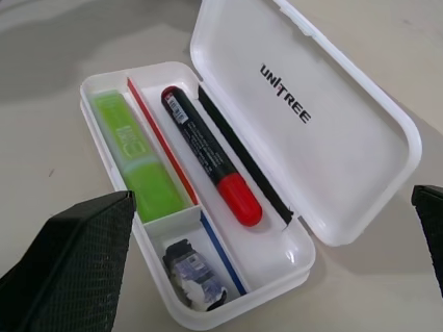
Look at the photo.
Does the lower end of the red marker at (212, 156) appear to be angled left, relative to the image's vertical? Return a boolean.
false
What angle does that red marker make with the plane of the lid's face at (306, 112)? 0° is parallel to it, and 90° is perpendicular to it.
2 deg
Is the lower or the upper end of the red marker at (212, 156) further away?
the upper end
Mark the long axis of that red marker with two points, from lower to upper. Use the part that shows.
(257, 223) and (166, 88)
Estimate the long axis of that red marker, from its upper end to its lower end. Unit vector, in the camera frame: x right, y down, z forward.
x=0.47, y=0.69, z=-0.54
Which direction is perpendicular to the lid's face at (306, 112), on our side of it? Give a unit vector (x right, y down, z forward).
x=-0.85, y=0.16, z=-0.50
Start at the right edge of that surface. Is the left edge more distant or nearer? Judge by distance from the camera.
more distant
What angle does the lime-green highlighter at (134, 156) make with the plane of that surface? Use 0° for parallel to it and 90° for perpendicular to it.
0 deg
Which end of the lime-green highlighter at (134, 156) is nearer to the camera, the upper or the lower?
the lower end
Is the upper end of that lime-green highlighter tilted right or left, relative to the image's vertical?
left
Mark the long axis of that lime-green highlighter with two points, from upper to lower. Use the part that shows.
(101, 92) and (166, 216)
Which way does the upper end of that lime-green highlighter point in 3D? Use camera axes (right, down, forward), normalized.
x=-0.47, y=-0.67, z=0.58
